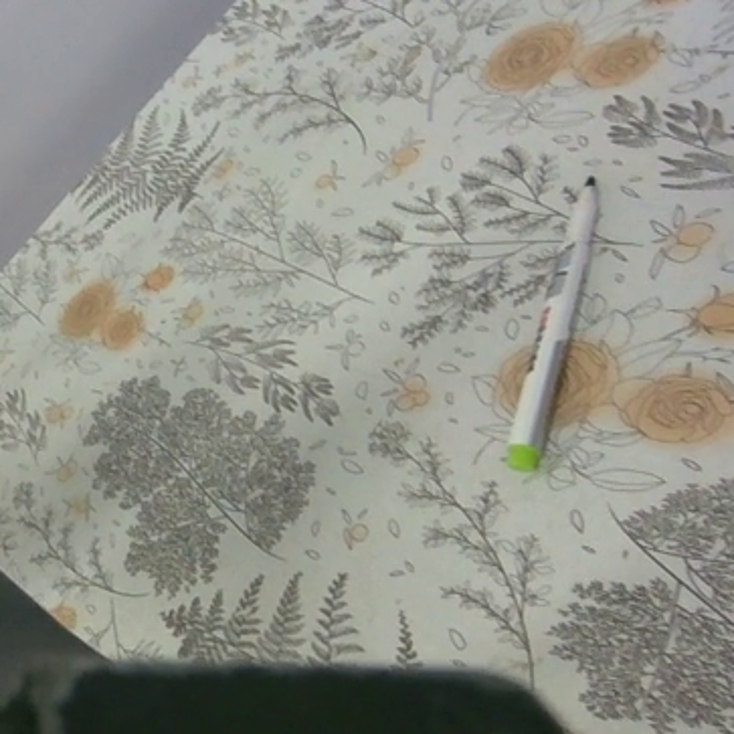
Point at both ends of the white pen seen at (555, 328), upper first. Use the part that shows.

(593, 178) and (519, 470)

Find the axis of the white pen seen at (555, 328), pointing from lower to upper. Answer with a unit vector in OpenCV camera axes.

(0.23, -0.86, 0.45)

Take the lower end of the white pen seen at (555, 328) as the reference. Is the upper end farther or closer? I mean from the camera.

farther

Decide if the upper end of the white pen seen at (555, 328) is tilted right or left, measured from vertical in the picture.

right

